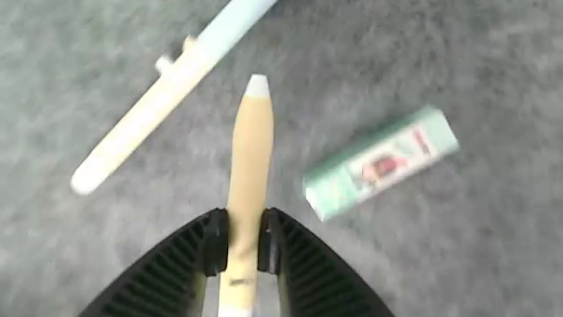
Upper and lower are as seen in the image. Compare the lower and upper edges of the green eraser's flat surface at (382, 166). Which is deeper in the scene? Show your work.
Normal (right, down, forward): [-0.02, 0.26, -0.96]
Result: the lower edge
